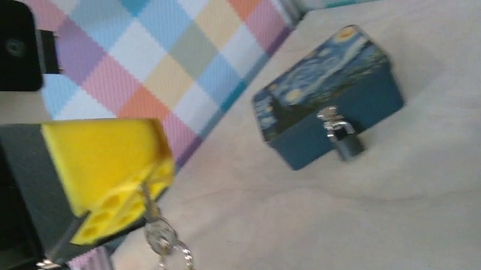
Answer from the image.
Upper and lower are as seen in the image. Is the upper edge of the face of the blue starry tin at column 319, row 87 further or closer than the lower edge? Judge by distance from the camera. Further.
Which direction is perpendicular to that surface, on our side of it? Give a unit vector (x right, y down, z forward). x=-0.60, y=-0.60, z=-0.52
